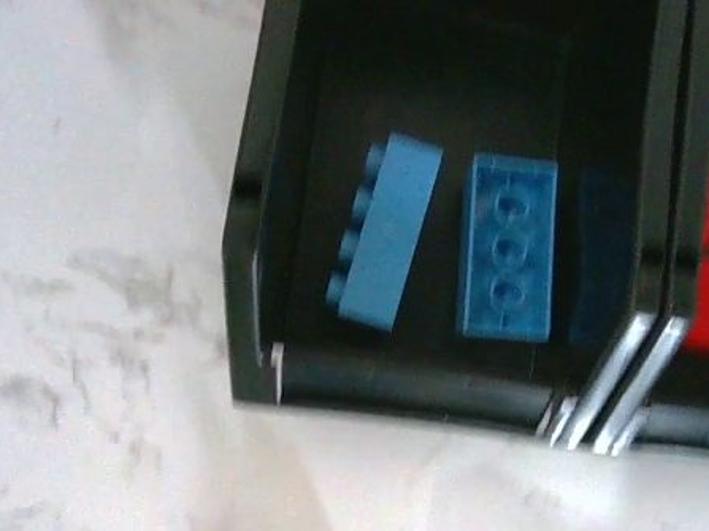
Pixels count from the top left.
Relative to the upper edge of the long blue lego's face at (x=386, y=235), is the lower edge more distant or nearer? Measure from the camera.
Nearer
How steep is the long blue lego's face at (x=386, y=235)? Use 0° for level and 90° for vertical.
1 degree
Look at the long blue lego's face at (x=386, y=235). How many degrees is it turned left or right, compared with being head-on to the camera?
Right by 4 degrees
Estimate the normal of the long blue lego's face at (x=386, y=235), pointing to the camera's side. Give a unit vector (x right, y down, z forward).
x=0.02, y=-0.23, z=-0.97
